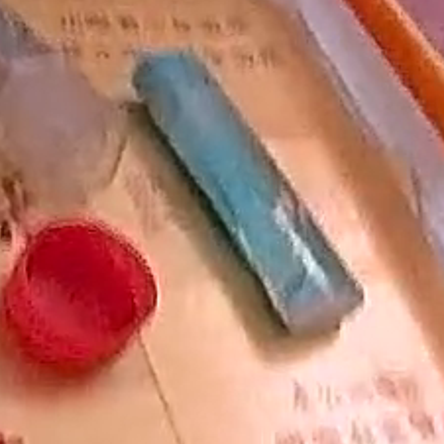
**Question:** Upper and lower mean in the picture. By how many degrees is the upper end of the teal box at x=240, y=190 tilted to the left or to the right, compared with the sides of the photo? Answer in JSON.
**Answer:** {"direction": "left", "degrees": 35}

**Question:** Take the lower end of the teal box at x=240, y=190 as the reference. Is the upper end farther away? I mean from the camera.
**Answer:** yes

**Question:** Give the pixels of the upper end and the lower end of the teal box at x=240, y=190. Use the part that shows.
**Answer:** x=143, y=54 and x=333, y=329

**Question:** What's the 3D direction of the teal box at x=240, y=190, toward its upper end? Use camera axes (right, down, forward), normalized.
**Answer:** [-0.51, -0.75, 0.43]

